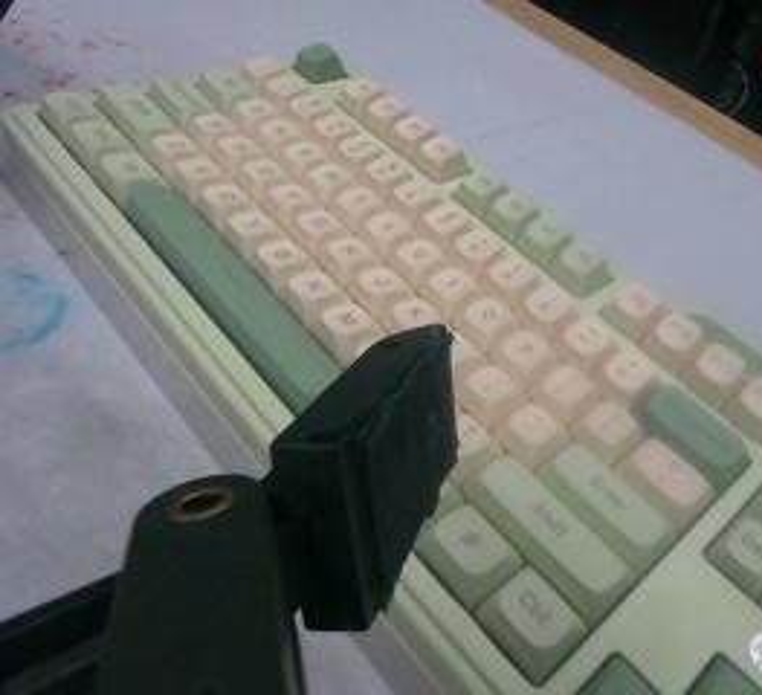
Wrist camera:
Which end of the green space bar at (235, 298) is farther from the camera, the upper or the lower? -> Upper
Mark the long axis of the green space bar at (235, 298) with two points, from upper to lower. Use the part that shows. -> (137, 187) and (319, 395)
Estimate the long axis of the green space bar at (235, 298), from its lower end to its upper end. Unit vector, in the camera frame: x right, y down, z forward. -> x=-0.55, y=-0.60, z=0.58
